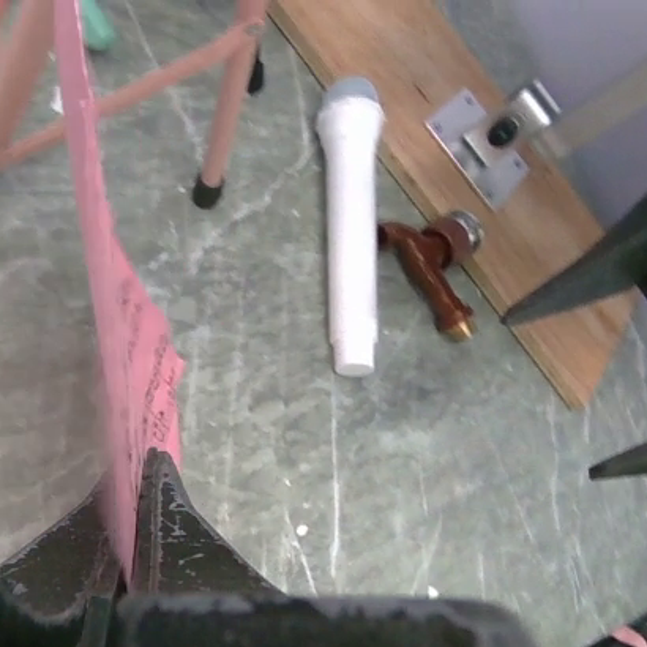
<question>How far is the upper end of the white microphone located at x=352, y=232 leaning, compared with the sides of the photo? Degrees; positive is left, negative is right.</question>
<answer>1</answer>
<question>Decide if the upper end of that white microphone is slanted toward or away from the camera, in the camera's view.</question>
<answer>Away from the camera</answer>
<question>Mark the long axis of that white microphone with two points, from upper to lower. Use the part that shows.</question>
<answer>x=349, y=77 and x=353, y=376</answer>
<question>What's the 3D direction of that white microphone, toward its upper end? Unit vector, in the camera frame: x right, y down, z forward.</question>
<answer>[0.00, -0.91, 0.41]</answer>
